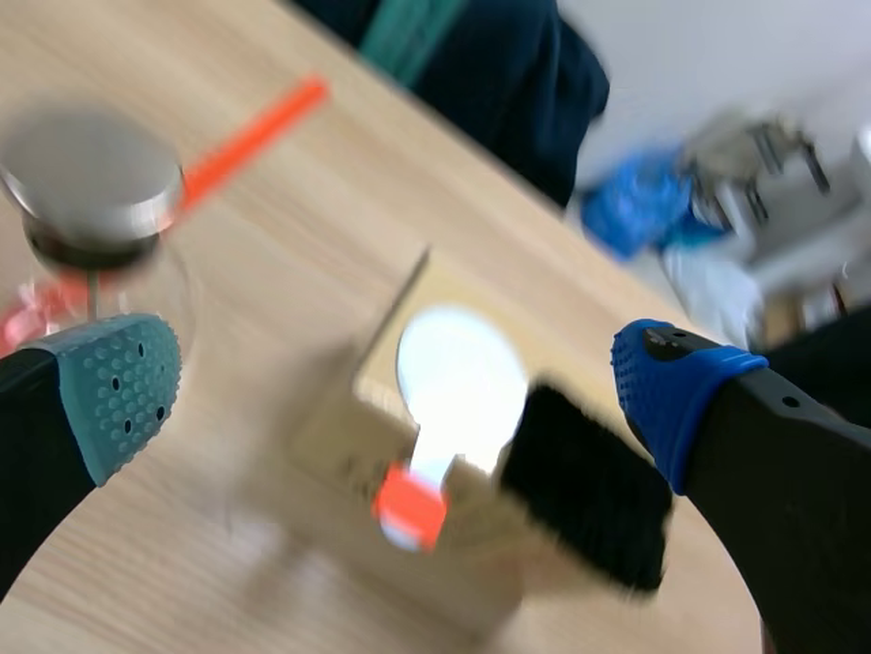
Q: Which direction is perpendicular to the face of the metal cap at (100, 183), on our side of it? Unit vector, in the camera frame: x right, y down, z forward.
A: [0.49, -0.29, -0.82]
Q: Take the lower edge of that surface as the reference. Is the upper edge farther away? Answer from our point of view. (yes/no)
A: yes
